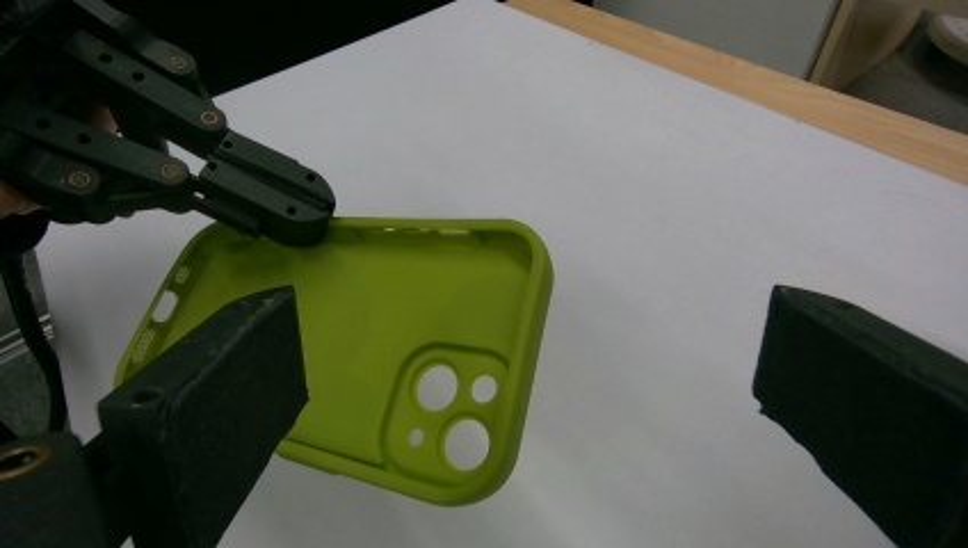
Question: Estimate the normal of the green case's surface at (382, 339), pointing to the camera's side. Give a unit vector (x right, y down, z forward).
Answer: (-0.38, -0.44, -0.82)

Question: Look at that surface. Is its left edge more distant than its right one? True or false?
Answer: True.

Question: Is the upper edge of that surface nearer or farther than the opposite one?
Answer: Farther.

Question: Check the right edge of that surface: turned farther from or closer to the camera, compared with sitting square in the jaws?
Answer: Closer.

